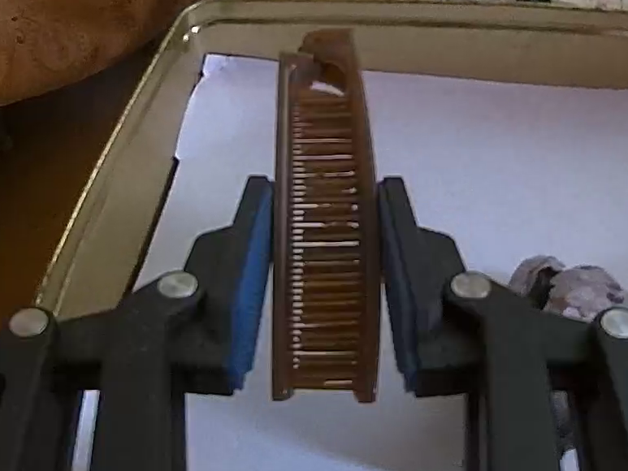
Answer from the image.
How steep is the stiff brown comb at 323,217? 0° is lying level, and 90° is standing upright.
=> 9°
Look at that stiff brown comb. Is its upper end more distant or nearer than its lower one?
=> more distant
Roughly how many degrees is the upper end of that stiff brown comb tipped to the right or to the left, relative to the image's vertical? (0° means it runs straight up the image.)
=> to the left by 1°
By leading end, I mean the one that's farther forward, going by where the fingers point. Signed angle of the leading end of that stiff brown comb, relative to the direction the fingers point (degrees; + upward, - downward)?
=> 38
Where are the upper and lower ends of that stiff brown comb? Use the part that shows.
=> 320,29 and 327,403
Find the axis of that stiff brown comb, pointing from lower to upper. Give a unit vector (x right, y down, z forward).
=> (-0.01, -0.95, 0.30)
